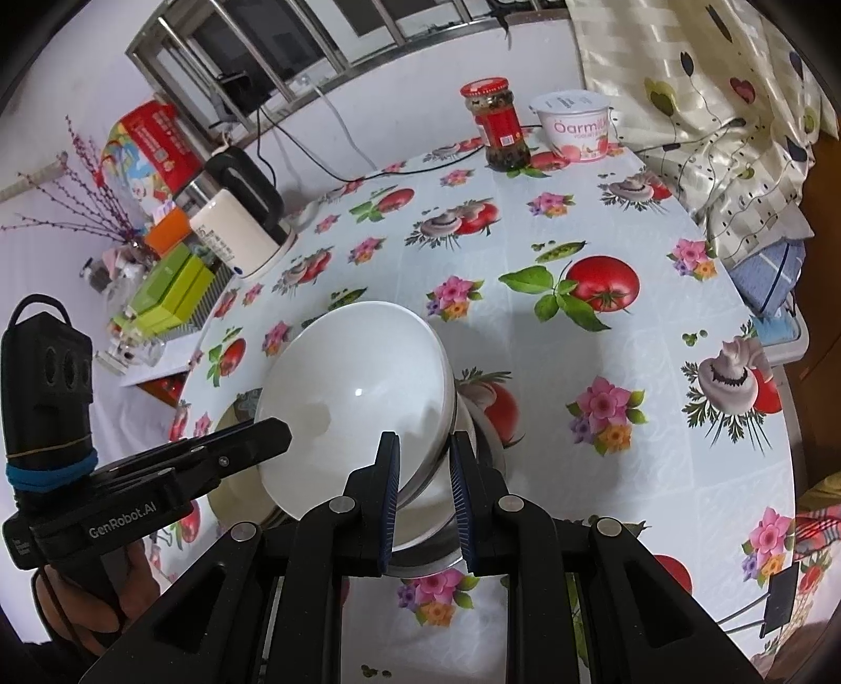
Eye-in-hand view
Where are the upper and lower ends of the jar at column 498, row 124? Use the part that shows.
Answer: column 482, row 79 and column 512, row 170
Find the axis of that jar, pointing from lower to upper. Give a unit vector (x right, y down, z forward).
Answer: (-0.39, -0.52, -0.76)
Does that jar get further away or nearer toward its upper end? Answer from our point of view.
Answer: Nearer
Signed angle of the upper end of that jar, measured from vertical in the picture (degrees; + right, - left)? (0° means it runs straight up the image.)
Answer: -18
